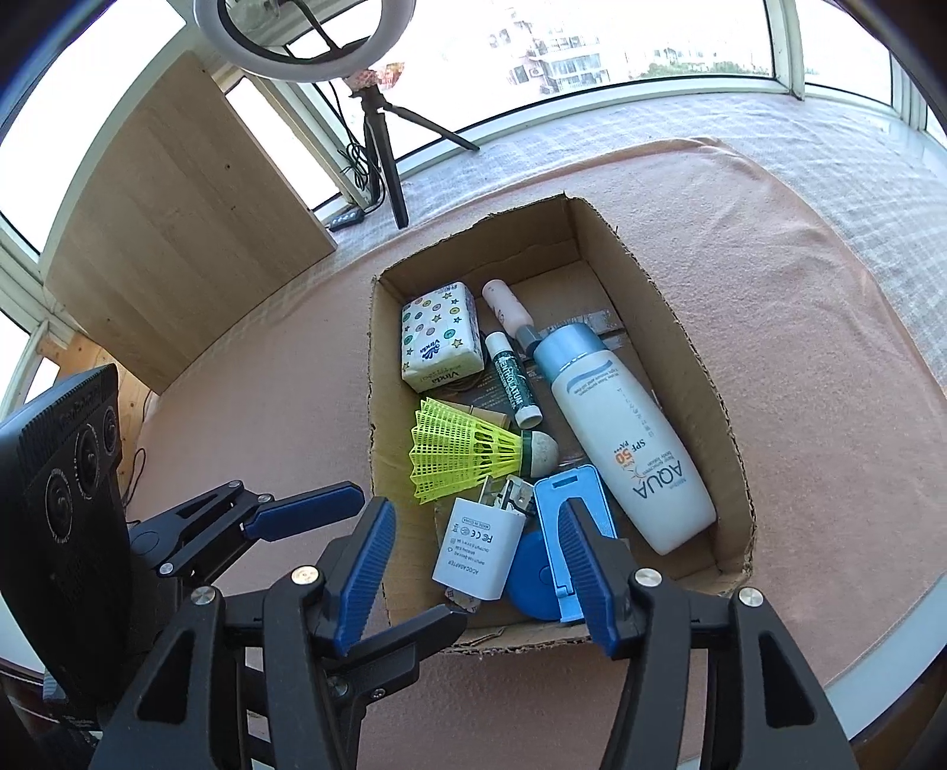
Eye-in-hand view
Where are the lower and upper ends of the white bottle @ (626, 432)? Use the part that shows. (688, 539) and (556, 329)
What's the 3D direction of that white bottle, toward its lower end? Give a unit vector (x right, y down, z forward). [0.34, 0.73, -0.59]
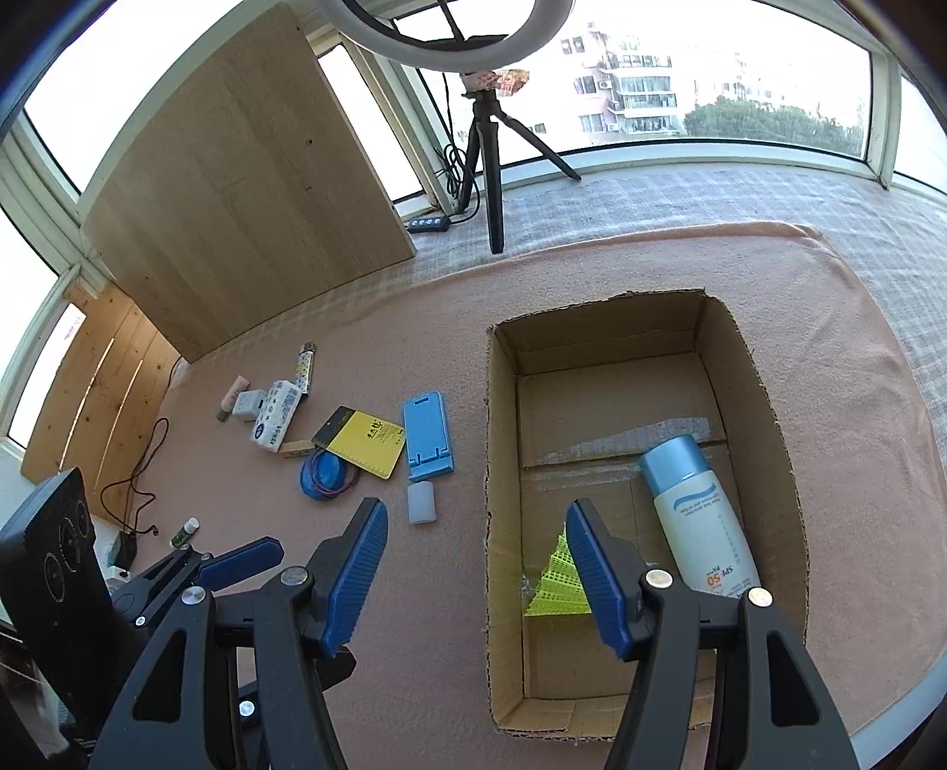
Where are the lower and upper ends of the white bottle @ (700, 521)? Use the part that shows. (731, 601) and (662, 442)
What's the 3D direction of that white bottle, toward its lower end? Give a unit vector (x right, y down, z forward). [0.22, 0.74, -0.64]
